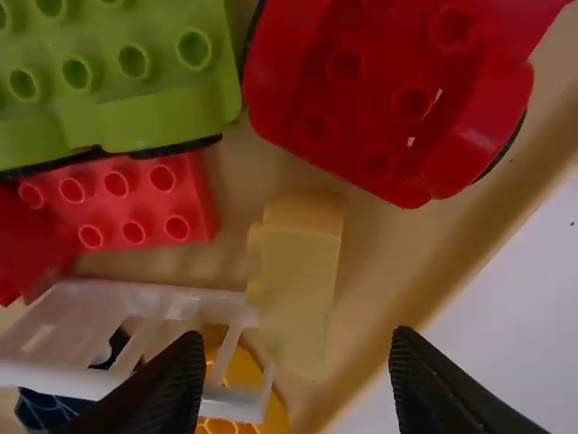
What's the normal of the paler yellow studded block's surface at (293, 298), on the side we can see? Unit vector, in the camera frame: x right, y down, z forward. [-0.24, 0.37, -0.90]
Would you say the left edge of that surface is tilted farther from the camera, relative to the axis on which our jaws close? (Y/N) Y
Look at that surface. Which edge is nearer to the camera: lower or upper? The upper edge
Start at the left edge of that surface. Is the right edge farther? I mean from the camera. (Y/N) N
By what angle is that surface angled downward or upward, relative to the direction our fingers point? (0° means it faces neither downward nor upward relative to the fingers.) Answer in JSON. {"direction": "up", "degrees": 3}
